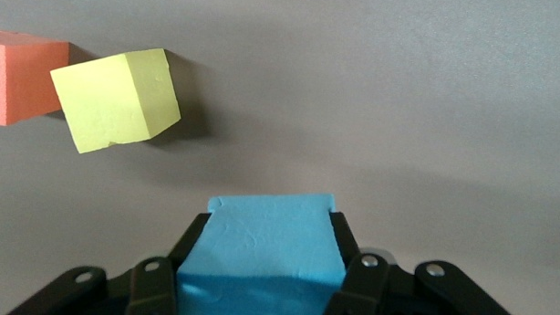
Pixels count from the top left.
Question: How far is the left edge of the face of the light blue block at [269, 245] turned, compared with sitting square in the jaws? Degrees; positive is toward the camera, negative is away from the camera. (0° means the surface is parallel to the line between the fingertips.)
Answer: 0

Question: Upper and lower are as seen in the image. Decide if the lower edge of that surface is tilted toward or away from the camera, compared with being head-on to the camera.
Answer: Toward.

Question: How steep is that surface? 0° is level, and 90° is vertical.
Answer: 90 degrees.

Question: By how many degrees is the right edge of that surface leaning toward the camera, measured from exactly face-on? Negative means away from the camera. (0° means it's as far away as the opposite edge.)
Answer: 3

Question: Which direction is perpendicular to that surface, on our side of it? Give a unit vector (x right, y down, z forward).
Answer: x=-0.02, y=-0.94, z=-0.35

